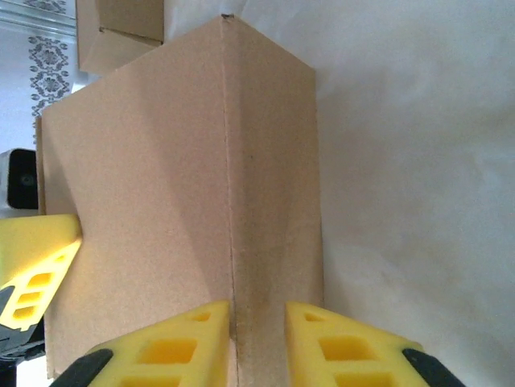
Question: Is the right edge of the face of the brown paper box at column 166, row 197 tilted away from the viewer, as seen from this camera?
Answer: no

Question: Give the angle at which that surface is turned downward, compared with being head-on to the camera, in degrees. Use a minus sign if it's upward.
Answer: 2

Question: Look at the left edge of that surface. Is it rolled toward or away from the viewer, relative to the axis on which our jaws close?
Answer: away

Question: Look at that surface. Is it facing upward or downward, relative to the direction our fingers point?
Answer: up

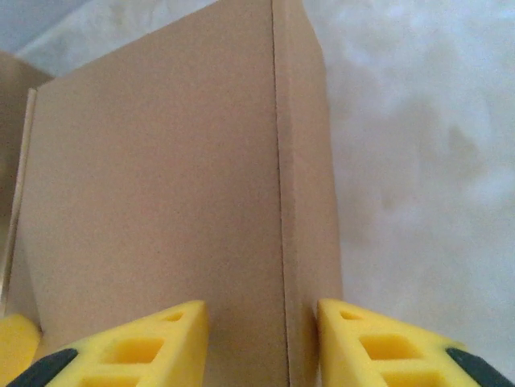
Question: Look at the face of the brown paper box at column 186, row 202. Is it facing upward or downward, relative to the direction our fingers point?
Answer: up

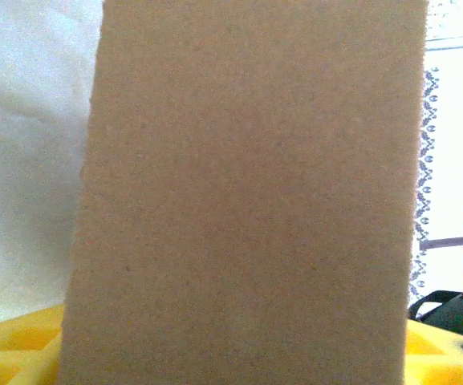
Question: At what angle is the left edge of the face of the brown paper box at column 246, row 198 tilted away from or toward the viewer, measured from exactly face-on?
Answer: toward by 4°

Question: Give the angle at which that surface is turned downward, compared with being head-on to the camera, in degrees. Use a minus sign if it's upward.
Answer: 0

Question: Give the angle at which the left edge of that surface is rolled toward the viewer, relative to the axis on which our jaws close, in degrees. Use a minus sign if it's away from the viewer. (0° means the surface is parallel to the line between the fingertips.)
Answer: -2

